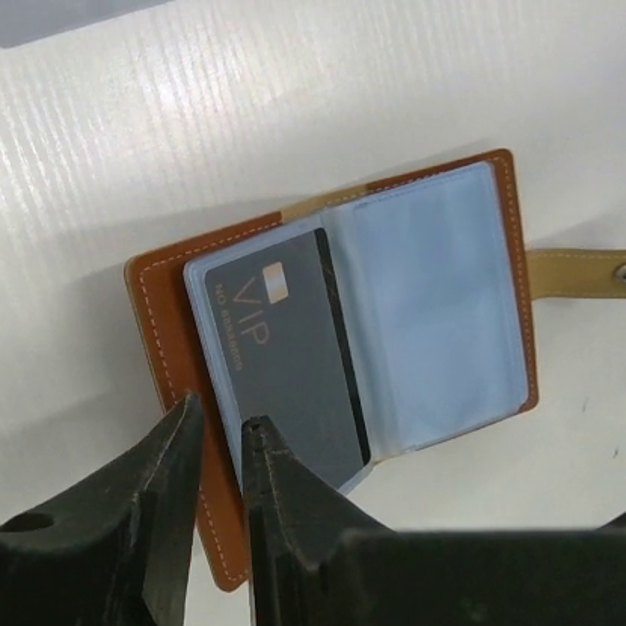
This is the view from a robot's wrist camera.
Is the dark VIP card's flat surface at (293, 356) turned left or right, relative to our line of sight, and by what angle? right by 44 degrees
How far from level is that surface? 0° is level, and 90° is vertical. 20 degrees
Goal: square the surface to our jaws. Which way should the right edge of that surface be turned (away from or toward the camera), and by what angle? turn it toward the camera by 39 degrees
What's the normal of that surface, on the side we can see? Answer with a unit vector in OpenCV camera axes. (0.72, 0.00, -0.70)
